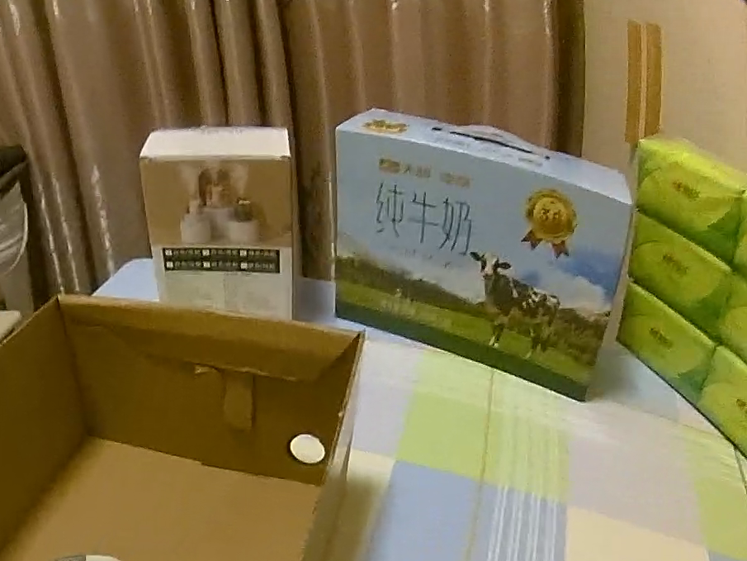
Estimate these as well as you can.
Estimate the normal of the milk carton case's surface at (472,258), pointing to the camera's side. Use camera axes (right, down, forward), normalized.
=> x=-0.31, y=0.35, z=-0.89
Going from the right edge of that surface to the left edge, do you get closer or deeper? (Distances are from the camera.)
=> Deeper.
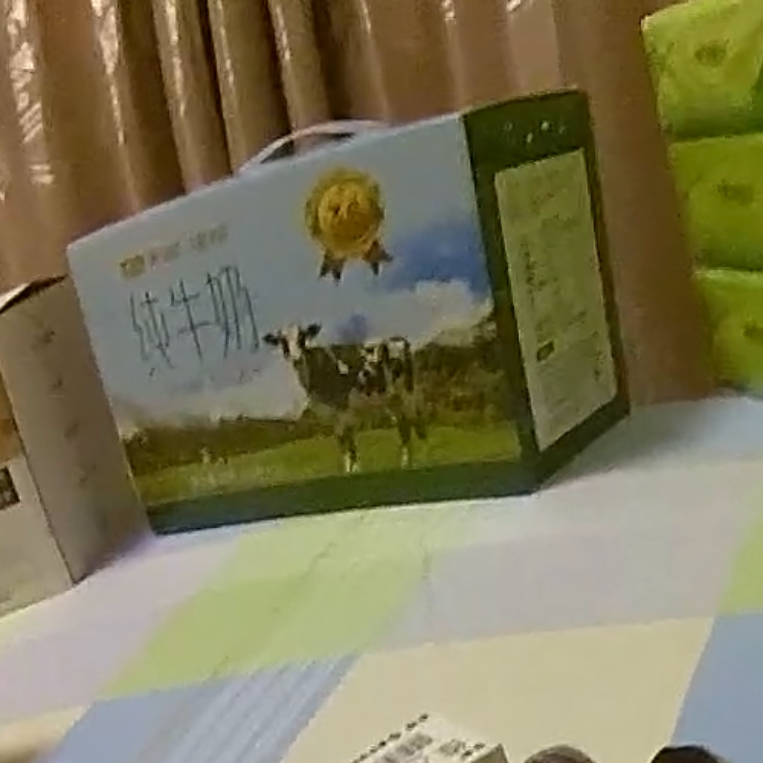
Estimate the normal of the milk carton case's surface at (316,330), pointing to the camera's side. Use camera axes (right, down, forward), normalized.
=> x=-0.53, y=0.30, z=-0.79
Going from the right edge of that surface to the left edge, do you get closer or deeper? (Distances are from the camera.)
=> Deeper.
